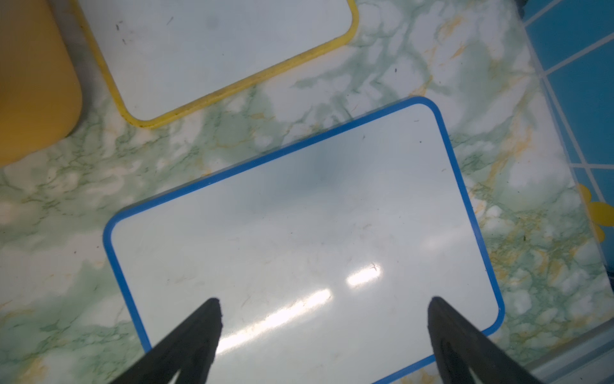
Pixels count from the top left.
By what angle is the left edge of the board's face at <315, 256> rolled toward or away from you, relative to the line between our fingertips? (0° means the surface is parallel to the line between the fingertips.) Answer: 5 degrees toward.
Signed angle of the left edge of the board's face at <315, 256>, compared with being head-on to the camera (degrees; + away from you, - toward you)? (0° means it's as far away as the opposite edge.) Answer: -5
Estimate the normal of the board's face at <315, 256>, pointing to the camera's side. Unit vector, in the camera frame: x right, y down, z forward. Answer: (0.04, 0.01, -1.00)
